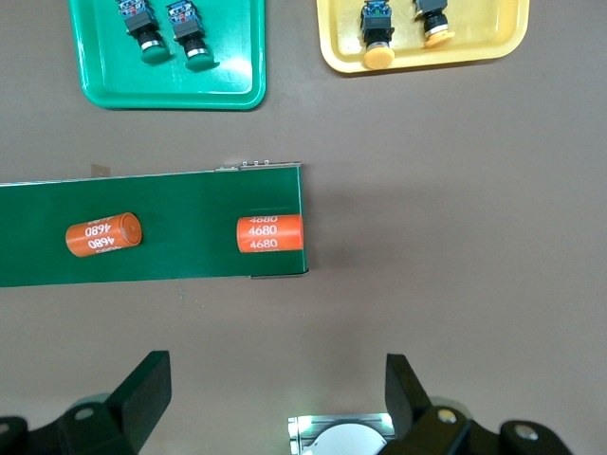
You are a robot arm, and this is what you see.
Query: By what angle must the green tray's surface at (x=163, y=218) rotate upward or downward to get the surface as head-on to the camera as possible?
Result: Turn it 14 degrees up
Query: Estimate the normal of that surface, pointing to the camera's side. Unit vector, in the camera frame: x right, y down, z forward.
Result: x=-0.02, y=0.25, z=-0.97
